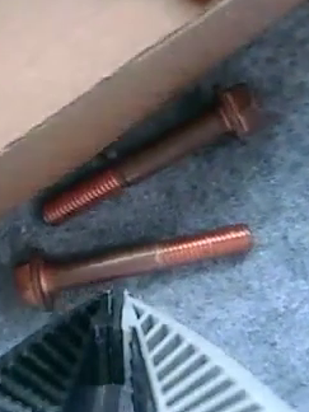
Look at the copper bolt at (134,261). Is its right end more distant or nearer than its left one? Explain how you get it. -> Ends: right (252,236); left (15,287)
Axis, left to right (right, down, forward): [0.97, -0.22, -0.11]
Result: Nearer
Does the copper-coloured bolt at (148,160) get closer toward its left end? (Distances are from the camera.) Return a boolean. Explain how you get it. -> Ends: left (43,218); right (256,101)
Axis, right to left (right, down, forward): [-0.87, 0.46, 0.17]
Result: False
